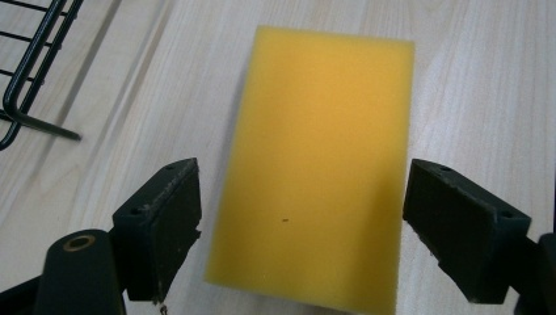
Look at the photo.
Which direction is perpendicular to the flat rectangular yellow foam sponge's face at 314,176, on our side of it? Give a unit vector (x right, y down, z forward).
[-0.05, -0.26, -0.96]
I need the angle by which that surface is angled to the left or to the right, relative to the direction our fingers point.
Left by 4°
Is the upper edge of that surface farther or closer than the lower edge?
Farther
